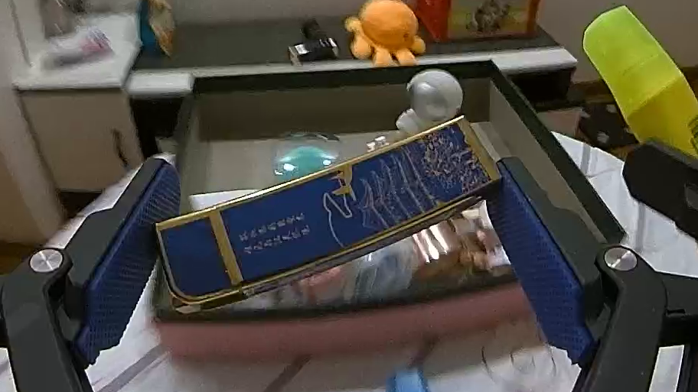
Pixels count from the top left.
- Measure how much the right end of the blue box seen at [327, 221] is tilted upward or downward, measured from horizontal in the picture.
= upward by 21 deg
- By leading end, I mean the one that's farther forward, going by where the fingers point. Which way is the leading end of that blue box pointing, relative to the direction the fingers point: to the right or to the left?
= to the right
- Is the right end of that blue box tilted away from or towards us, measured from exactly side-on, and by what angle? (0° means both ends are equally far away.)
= away from us by 6 deg
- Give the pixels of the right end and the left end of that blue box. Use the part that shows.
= [489, 151] and [160, 275]
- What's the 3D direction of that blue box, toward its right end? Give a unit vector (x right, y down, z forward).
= x=0.92, y=-0.36, z=0.15
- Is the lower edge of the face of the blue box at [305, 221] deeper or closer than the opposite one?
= closer
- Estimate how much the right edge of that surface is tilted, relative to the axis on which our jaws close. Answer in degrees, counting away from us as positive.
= 1
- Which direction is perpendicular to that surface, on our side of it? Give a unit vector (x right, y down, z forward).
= x=0.07, y=-0.23, z=-0.97
